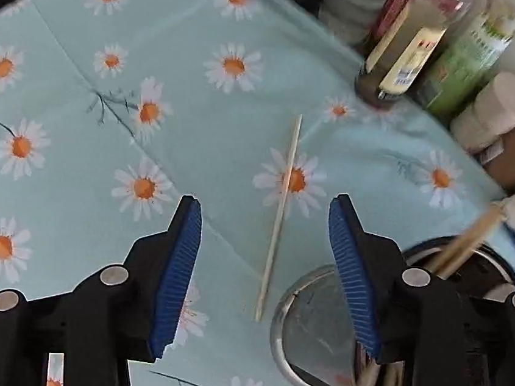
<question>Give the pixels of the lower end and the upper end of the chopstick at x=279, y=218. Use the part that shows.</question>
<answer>x=256, y=321 and x=299, y=114</answer>
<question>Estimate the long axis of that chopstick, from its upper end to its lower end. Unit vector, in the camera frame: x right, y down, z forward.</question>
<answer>(-0.21, 0.93, -0.30)</answer>
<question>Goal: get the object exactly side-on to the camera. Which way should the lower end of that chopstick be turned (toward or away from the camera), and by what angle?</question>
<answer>turn it 16° away from the camera</answer>
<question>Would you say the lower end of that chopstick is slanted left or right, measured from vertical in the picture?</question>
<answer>left</answer>
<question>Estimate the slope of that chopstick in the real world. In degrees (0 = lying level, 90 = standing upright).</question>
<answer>1°</answer>
